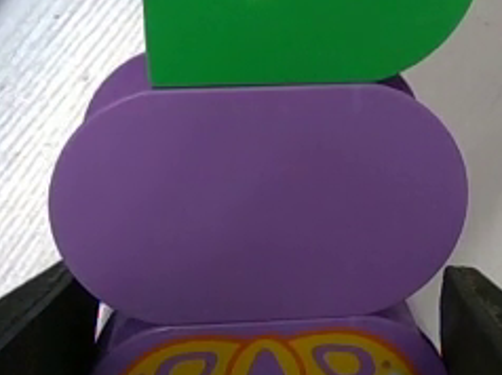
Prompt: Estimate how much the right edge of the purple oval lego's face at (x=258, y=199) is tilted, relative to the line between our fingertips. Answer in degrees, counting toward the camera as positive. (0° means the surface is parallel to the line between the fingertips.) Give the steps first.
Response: Normal (right, down, forward): [0.06, 0.39, -0.92]
Line between the fingertips: [1.00, 0.00, -0.06]
Result: -7

